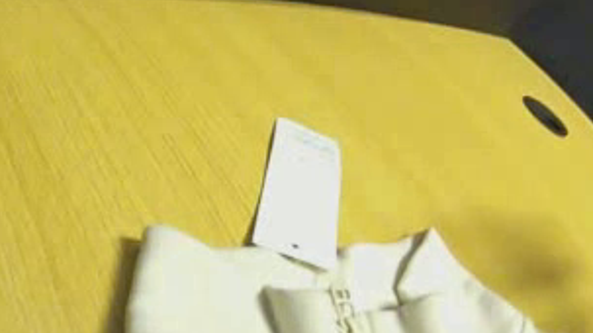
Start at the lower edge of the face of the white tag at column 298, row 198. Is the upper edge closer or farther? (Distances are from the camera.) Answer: farther
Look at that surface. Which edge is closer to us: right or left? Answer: the left edge
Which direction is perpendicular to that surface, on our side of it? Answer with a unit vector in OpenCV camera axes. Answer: (0.41, -0.69, -0.60)
